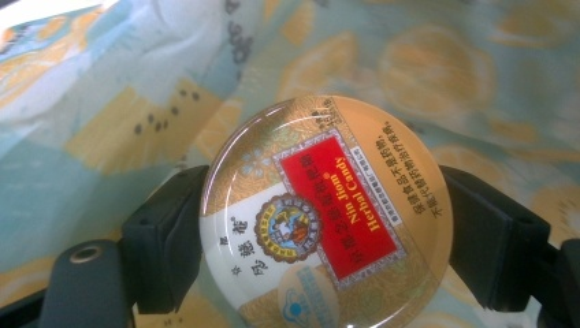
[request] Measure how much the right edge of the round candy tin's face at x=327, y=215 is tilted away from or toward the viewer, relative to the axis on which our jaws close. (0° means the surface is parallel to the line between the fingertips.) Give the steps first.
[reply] Normal (right, down, forward): (0.00, -0.19, -0.98)
Line between the fingertips: (1.00, 0.00, 0.00)
Result: 0 deg
